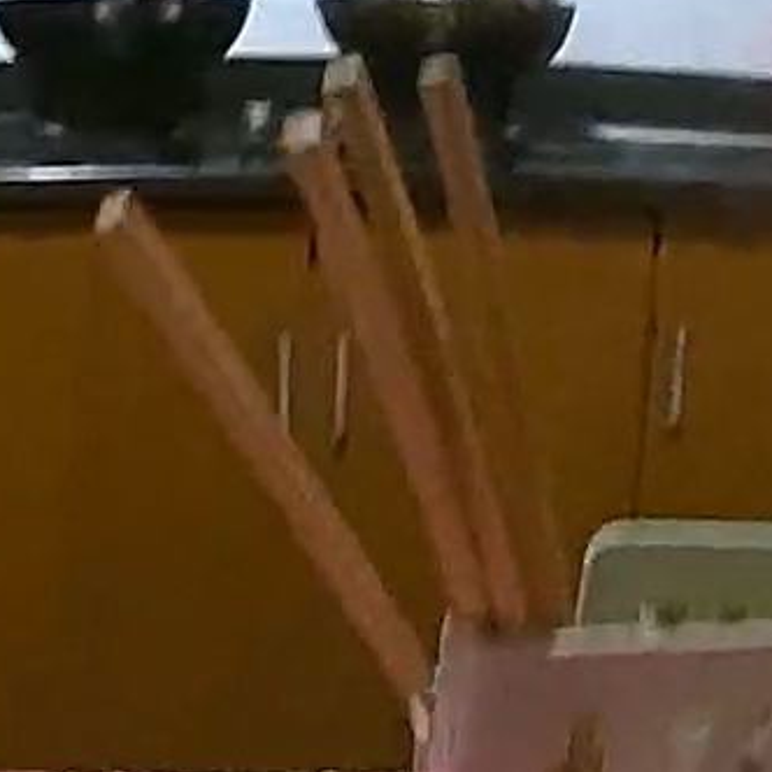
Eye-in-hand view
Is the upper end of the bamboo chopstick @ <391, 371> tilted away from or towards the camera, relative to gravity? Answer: towards
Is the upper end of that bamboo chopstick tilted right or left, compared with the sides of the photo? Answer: left
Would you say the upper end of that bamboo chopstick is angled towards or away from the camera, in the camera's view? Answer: towards
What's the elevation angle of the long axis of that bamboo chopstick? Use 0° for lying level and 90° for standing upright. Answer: 62°
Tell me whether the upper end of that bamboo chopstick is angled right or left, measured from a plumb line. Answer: left
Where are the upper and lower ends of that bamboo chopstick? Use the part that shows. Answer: <294, 116> and <481, 628>
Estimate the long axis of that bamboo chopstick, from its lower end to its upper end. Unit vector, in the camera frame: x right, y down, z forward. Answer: (-0.30, -0.81, -0.51)
